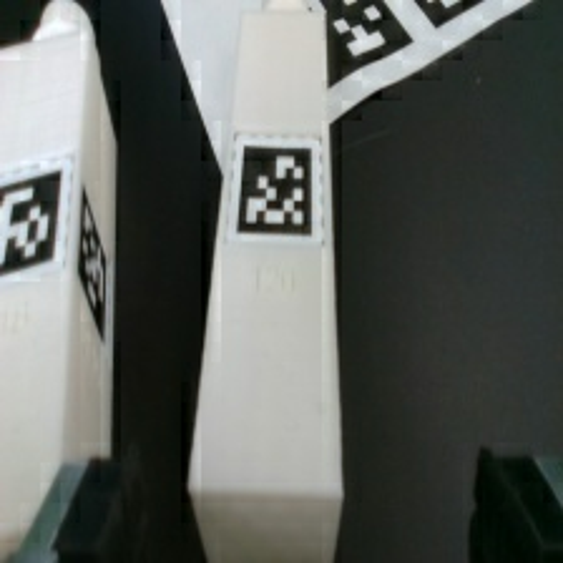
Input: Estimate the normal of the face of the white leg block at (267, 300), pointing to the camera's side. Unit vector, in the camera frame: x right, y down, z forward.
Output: x=-0.02, y=-0.65, z=-0.76
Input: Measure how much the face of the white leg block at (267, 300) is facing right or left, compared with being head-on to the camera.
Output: 4 deg left
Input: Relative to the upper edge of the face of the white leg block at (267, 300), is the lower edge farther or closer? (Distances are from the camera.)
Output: Closer
